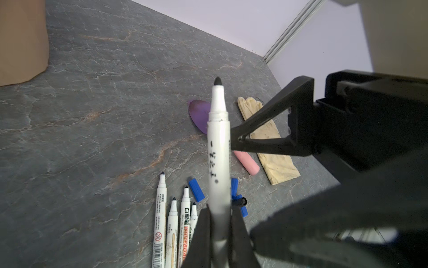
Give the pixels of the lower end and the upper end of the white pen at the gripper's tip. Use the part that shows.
<220, 267> and <218, 76>
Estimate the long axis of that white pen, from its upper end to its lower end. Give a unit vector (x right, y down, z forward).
(0.01, 1.00, -0.02)
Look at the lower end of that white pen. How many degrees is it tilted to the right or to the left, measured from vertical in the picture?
Right by 1°.
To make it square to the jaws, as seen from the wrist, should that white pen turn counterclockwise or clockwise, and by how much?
Turn it CW by 1°.
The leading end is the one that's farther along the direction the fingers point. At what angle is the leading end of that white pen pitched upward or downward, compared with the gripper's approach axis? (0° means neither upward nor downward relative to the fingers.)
Up by 62°.
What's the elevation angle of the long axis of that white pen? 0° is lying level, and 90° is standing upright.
28°.
